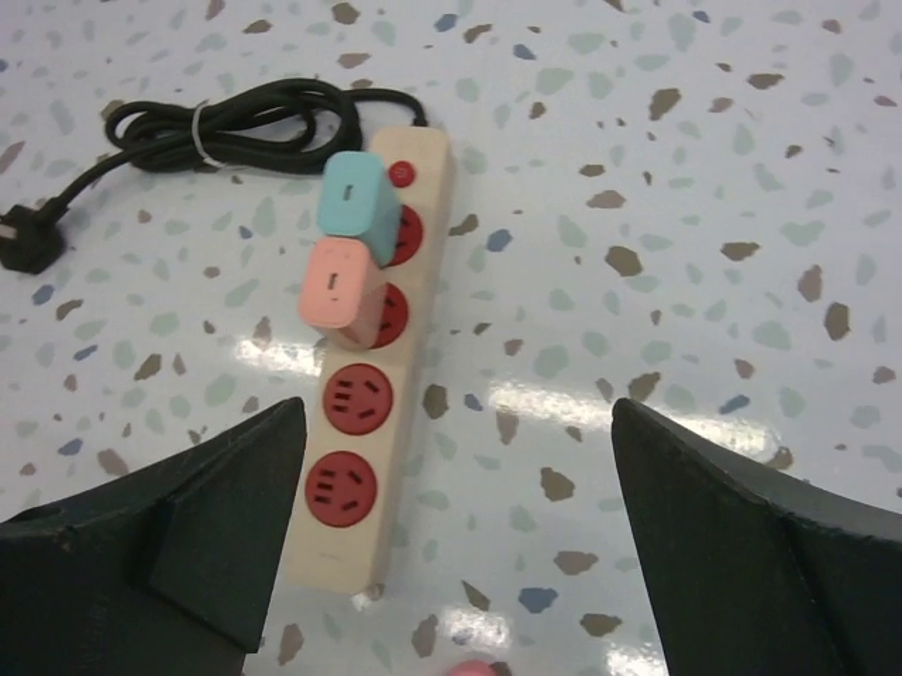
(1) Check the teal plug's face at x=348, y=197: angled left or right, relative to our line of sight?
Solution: left
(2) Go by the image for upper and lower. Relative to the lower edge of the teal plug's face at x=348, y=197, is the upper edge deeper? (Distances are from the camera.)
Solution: yes
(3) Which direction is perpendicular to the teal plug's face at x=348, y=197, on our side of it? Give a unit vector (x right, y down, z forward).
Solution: (-0.18, -0.23, -0.95)
